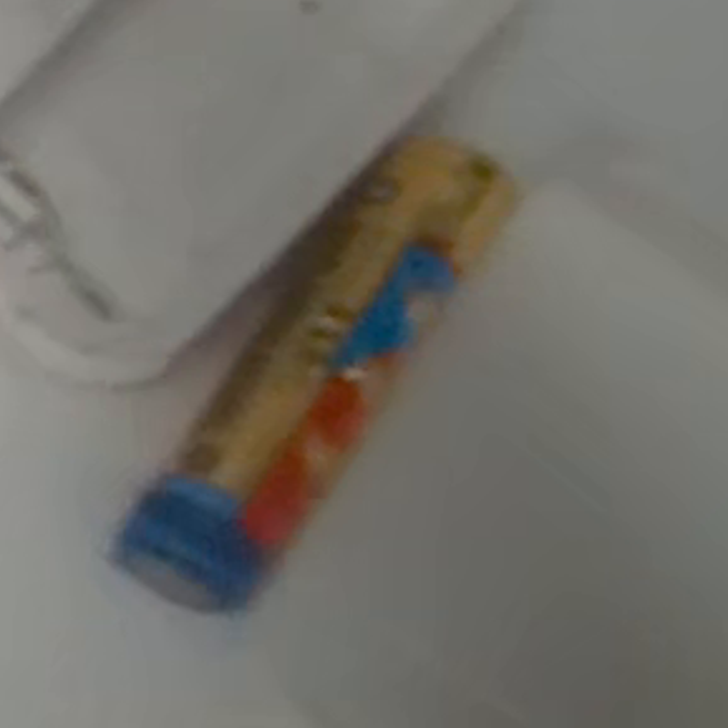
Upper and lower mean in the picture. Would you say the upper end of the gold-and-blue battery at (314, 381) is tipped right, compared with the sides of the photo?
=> Yes
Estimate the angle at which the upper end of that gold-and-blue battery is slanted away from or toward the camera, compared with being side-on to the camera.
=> Away by 22 degrees
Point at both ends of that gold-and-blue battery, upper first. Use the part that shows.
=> (468, 146) and (173, 598)
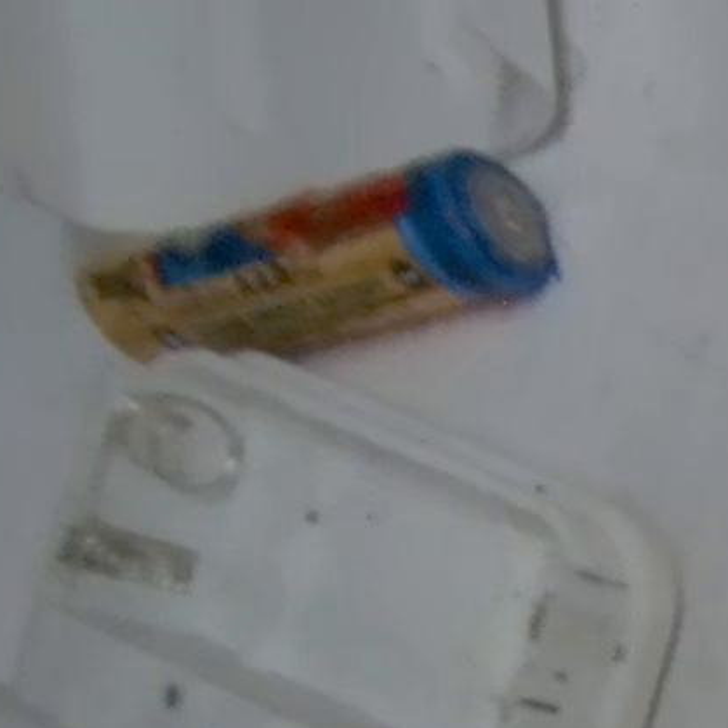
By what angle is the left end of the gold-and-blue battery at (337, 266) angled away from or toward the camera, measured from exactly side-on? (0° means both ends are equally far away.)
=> Away by 43 degrees
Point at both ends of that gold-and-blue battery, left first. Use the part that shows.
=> (101, 331) and (543, 209)
